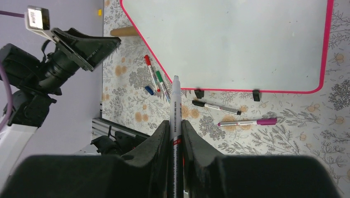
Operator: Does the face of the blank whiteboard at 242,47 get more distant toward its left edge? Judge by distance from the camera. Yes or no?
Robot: Yes.
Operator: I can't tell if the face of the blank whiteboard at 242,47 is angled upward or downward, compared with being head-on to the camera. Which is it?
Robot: Downward.
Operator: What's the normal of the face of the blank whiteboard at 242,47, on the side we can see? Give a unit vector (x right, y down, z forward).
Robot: [-0.43, 0.78, -0.45]
